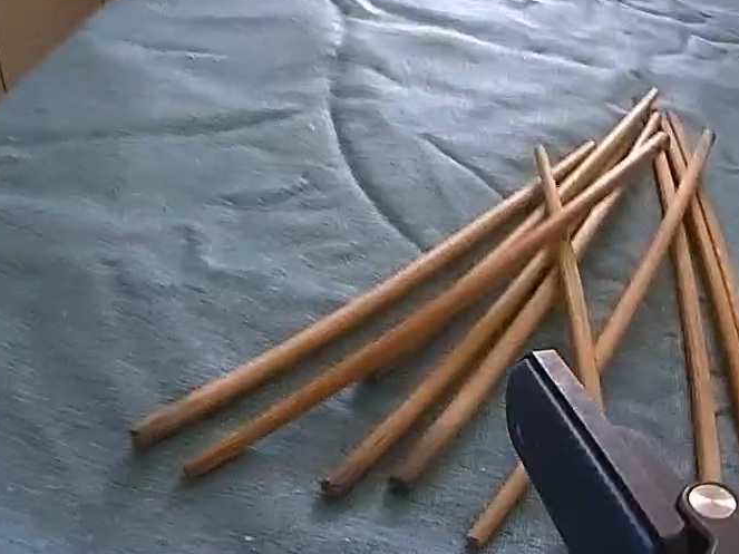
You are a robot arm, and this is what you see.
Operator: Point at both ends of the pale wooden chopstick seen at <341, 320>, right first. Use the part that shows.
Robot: <540, 186> and <134, 441>
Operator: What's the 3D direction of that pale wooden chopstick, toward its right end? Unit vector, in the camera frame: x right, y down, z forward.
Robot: x=0.73, y=-0.45, z=0.52
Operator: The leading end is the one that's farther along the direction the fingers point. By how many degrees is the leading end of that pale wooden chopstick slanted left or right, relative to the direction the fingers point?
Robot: 58° right
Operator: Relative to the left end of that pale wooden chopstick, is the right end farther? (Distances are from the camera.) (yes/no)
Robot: yes
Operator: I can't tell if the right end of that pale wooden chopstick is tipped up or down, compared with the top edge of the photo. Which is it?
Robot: up
